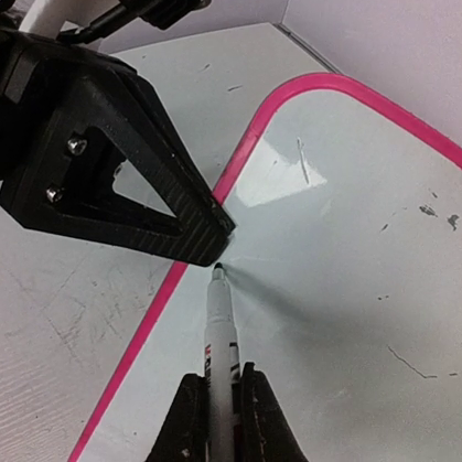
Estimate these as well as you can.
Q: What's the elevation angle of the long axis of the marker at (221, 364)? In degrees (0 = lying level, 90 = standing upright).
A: 34 degrees.
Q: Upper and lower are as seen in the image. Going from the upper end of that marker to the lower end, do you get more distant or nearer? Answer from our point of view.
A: Nearer.
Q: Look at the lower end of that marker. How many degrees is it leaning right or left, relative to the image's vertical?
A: Right by 2 degrees.
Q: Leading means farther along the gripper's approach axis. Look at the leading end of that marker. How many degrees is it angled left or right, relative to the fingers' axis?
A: Left by 1 degree.
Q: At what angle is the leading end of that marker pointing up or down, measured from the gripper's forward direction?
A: Down by 7 degrees.
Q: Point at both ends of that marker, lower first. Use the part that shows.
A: (225, 461) and (218, 267)
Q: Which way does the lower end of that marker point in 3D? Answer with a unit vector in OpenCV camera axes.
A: (0.05, 0.41, -0.91)
